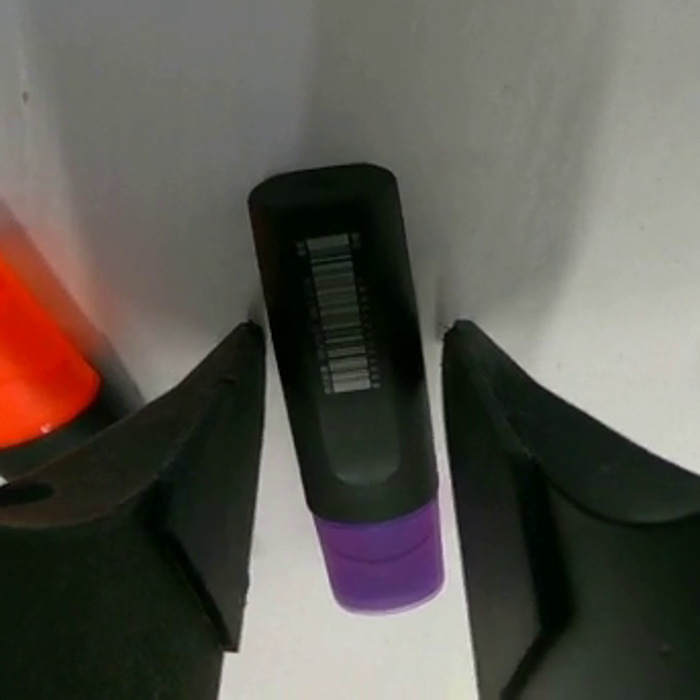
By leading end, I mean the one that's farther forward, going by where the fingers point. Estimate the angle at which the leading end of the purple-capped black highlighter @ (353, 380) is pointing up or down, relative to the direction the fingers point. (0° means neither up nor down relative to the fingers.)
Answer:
68 degrees up
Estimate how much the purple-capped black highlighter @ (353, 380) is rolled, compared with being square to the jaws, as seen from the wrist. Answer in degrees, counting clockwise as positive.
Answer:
-7
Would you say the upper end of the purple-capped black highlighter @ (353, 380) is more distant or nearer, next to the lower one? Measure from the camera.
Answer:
Nearer
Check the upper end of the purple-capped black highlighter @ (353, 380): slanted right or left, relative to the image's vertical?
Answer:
Left
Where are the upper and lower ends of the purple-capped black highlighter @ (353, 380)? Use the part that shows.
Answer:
(319, 169) and (390, 611)
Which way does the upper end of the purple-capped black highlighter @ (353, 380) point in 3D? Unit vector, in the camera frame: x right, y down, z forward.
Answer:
(-0.13, -0.80, -0.59)
